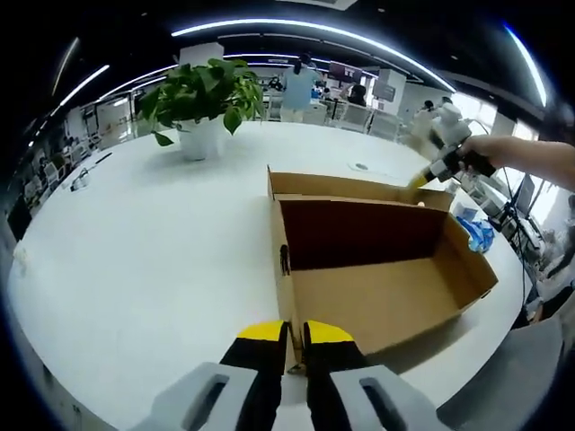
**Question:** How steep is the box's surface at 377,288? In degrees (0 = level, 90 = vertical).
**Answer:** 1°

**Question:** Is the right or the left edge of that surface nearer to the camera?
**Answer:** left

